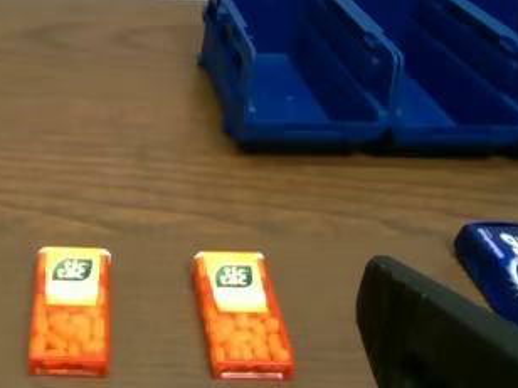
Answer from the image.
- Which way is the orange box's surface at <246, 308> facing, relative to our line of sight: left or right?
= Right
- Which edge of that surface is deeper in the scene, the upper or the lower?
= The upper edge
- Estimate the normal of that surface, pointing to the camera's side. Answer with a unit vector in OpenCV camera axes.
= [0.21, -0.69, -0.70]
